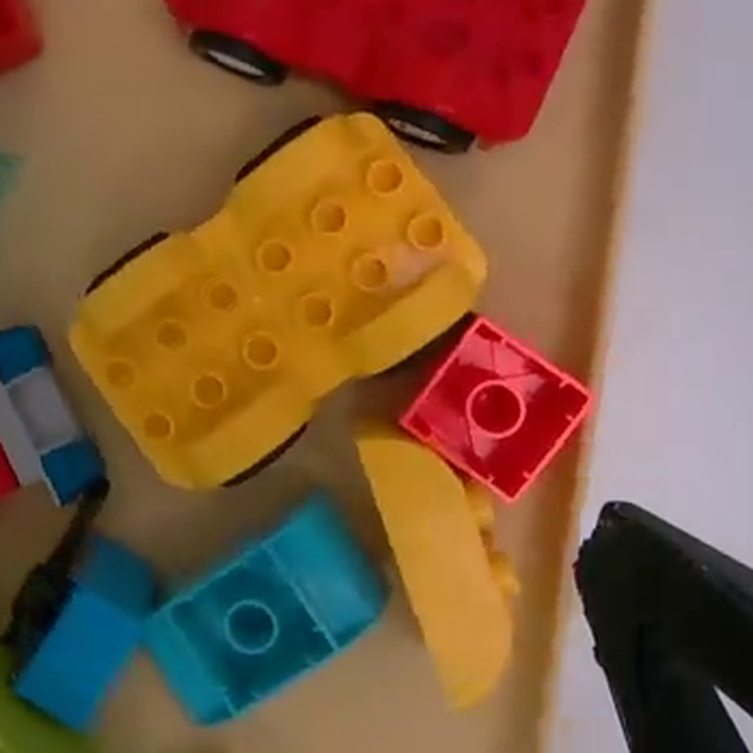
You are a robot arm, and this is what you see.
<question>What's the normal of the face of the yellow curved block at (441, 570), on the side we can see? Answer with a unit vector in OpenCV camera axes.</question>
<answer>x=0.04, y=0.15, z=-0.99</answer>
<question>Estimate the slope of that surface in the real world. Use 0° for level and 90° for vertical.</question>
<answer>1°</answer>
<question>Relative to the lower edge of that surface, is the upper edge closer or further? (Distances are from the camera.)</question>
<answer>Closer</answer>
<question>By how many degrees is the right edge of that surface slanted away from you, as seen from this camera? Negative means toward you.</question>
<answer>6</answer>
